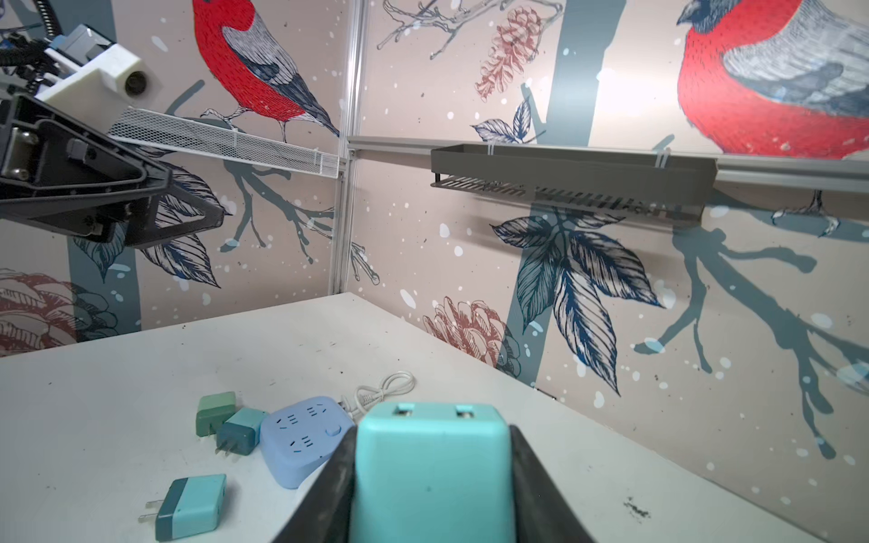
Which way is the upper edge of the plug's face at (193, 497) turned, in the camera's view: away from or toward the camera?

away

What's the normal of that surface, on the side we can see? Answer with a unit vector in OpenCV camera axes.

[0.19, -0.95, -0.26]

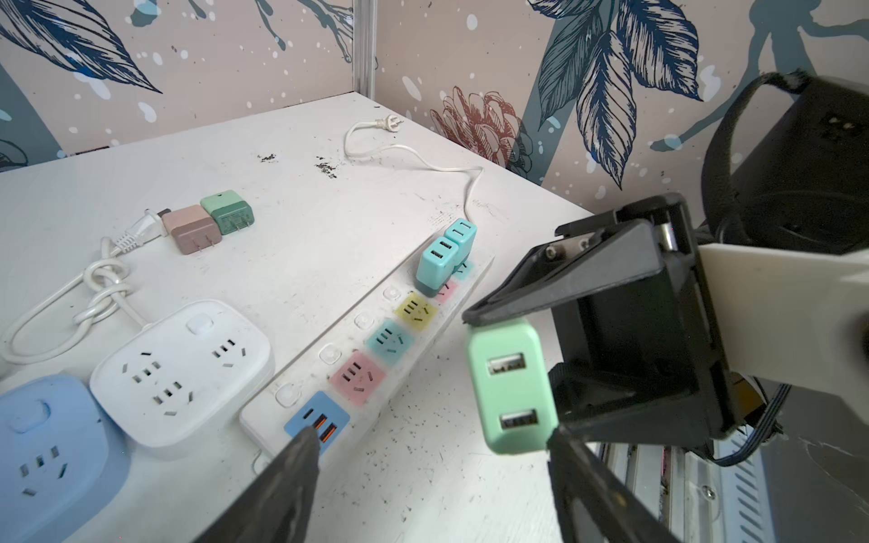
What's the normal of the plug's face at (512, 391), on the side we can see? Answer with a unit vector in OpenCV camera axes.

[-0.19, -0.01, -0.98]

